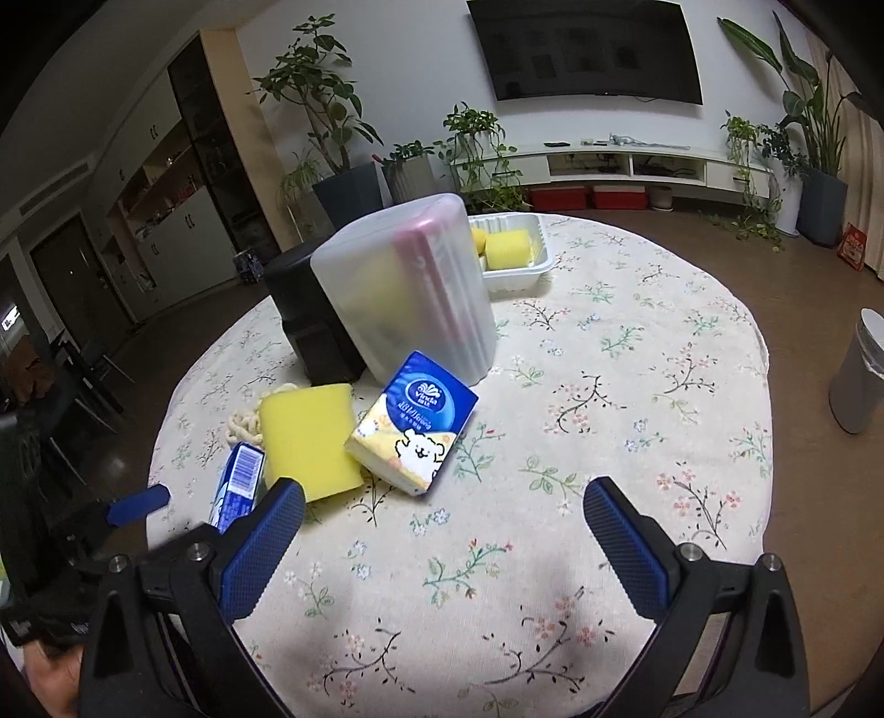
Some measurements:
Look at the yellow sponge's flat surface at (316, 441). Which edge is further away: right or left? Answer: right
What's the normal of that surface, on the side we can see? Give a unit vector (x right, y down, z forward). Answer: [0.58, -0.32, -0.75]
